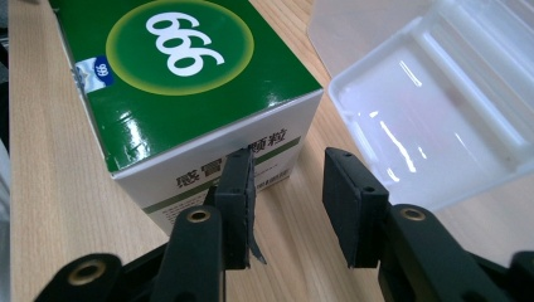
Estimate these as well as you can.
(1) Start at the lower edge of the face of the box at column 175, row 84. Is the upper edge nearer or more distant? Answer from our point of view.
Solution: more distant
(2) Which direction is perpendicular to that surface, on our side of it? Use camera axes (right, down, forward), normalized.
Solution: x=0.11, y=-0.49, z=-0.87
